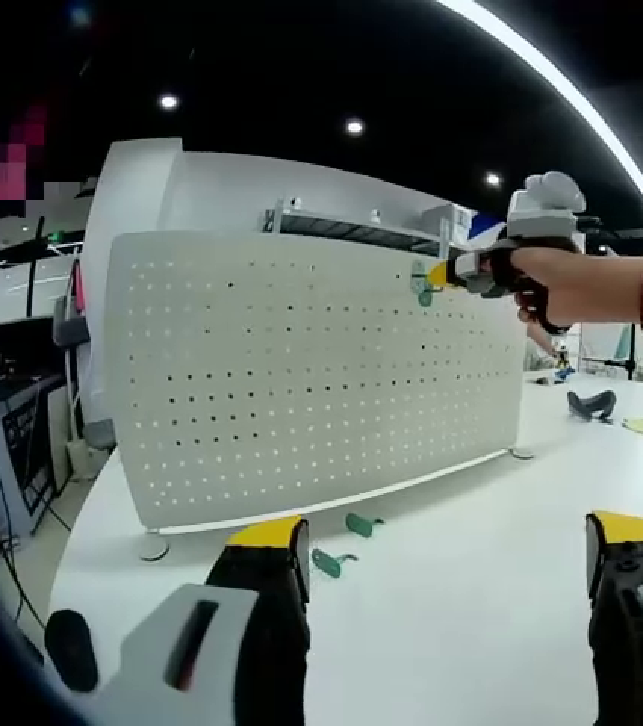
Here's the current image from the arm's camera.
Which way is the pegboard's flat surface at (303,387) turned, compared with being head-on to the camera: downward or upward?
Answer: Downward
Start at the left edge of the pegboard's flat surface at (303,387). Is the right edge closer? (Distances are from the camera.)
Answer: No
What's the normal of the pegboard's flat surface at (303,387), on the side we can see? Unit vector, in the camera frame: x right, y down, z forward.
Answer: x=0.32, y=0.12, z=-0.94
